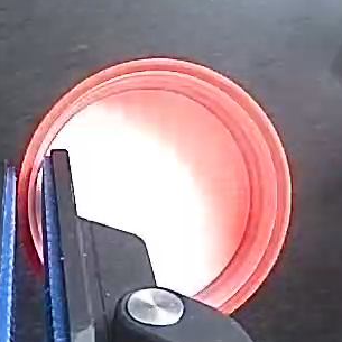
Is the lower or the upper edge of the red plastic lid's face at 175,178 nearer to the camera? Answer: lower
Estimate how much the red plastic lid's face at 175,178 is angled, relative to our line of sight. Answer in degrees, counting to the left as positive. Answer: -13
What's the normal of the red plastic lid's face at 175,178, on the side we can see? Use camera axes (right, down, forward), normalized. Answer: (0.22, -0.17, -0.96)
